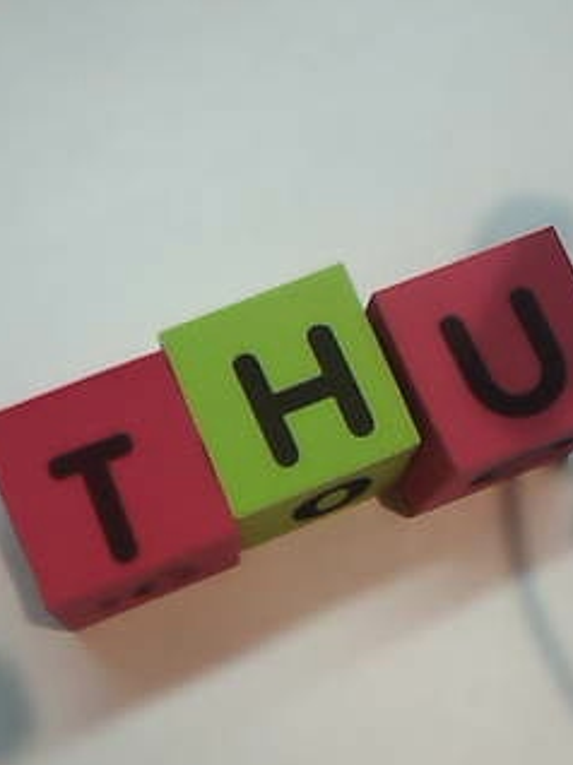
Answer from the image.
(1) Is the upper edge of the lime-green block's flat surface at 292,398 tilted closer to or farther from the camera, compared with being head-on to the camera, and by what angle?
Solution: farther from the camera by 19°
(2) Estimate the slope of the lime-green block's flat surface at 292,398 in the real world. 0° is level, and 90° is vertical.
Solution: 2°
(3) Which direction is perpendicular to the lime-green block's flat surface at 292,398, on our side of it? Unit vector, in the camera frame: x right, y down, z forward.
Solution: (0.05, -0.34, -0.94)
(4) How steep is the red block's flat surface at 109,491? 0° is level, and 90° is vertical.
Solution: 0°
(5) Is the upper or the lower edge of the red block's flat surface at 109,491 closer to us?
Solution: the lower edge
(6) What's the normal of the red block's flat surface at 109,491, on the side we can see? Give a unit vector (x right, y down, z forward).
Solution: (0.03, -0.32, -0.95)
